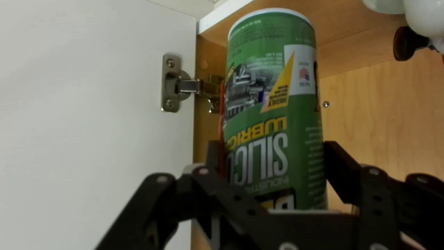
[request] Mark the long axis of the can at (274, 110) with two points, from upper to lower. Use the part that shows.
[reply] (270, 8) and (278, 209)
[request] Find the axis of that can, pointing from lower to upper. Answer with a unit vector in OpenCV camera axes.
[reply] (0.02, -0.97, 0.26)
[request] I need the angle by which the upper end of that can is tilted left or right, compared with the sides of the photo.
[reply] 2 degrees left.
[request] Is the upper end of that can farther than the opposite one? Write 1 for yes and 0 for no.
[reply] 1
